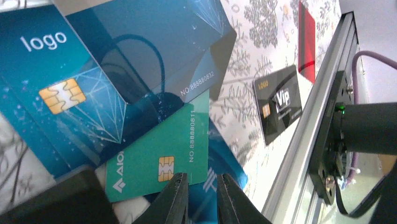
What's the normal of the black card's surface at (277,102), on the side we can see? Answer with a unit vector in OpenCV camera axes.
(0.69, -0.03, -0.72)
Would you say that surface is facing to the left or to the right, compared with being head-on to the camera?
Right
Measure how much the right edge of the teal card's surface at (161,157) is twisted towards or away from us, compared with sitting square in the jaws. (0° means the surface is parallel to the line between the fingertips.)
Away by 45°
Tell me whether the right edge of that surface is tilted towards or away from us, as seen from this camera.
Away
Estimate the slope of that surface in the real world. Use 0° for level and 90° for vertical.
0°
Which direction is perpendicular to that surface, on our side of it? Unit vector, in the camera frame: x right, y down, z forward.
(0.69, -0.04, -0.72)
